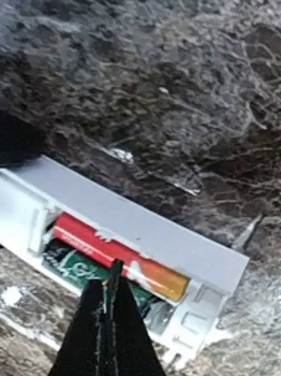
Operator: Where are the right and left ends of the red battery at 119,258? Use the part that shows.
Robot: 185,291 and 56,222
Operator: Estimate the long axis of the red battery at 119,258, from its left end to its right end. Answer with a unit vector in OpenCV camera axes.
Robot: x=0.87, y=0.43, z=-0.23
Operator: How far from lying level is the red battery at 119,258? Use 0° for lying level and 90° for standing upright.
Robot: 2 degrees.
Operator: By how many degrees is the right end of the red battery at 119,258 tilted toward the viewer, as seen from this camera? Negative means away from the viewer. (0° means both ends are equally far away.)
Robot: 11
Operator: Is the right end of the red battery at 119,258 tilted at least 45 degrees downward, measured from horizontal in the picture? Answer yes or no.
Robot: No.
